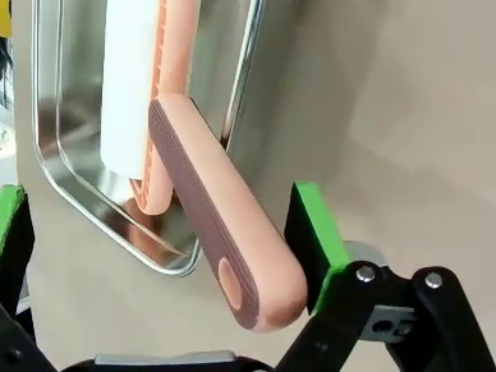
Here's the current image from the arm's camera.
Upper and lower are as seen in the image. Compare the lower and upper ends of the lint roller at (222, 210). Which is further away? The upper end.
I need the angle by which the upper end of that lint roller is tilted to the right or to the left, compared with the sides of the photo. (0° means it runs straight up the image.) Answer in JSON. {"direction": "left", "degrees": 28}
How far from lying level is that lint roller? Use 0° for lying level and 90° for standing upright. 33 deg.
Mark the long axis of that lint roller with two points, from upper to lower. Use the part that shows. (160, 94) and (286, 325)
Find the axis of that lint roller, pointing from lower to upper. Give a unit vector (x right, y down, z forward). (-0.40, -0.62, 0.67)
